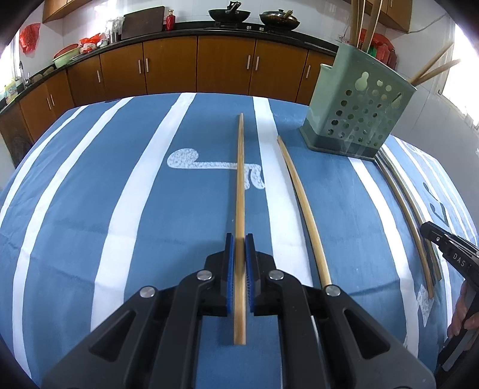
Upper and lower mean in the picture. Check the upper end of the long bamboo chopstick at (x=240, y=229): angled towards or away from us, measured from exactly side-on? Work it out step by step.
Ends: upper (x=240, y=112); lower (x=239, y=344)
Axis, lower to upper (right, down, forward): (0.00, -0.77, 0.64)
Result: Away.
